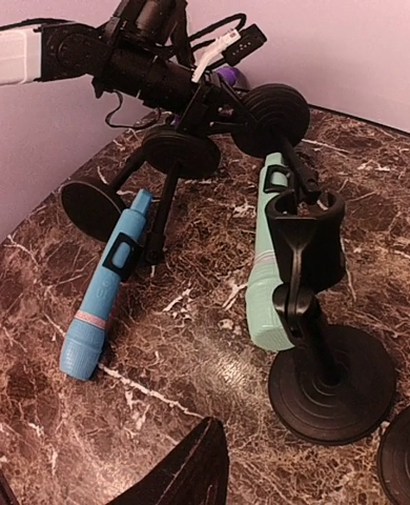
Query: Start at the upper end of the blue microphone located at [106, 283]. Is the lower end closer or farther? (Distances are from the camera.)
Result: closer
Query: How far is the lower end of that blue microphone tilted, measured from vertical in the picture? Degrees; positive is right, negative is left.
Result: -22
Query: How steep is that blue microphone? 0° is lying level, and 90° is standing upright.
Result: 9 deg
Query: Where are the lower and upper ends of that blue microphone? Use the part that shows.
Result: [73, 377] and [148, 192]
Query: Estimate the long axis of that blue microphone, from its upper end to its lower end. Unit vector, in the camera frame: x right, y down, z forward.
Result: (-0.33, 0.87, -0.35)
